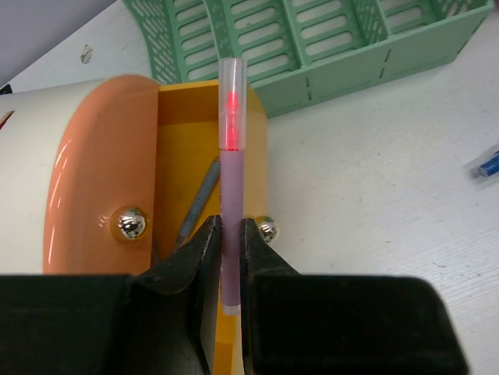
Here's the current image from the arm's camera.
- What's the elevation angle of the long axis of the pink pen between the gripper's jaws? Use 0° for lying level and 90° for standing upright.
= 13°
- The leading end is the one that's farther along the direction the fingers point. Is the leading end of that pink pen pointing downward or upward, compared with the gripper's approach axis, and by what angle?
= upward by 47°
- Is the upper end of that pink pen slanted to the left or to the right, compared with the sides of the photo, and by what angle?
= to the right by 1°
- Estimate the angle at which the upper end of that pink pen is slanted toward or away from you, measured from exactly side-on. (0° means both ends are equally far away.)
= toward me by 8°
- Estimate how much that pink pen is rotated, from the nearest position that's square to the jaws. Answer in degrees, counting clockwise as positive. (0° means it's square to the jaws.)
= 1
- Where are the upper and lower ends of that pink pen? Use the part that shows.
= (233, 58) and (229, 314)
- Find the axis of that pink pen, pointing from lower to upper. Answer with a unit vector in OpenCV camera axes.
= (0.02, -0.99, -0.12)
